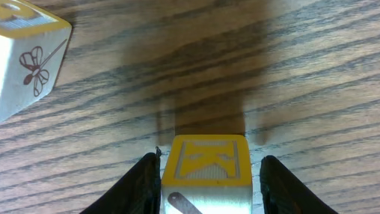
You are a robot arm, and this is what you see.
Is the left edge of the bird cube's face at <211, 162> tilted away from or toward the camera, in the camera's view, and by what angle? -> 1 deg away
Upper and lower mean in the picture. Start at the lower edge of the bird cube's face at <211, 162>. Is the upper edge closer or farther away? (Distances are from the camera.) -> Farther away
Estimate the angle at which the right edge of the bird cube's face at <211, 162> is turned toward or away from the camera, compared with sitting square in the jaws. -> 0 deg
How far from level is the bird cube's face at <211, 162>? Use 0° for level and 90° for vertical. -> 84 deg
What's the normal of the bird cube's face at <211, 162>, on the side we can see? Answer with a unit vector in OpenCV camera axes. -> x=-0.05, y=-0.85, z=-0.53
